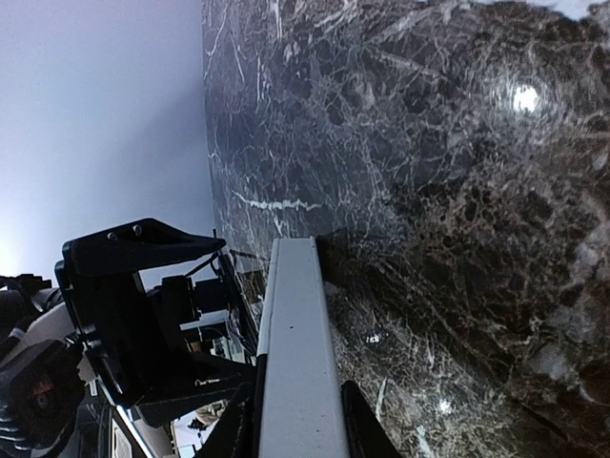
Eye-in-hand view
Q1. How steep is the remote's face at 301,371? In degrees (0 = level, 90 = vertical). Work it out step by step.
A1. Normal (right, down, forward): (-0.04, -0.94, -0.33)
Up: (-0.92, 0.16, -0.36)
Result: 89 degrees

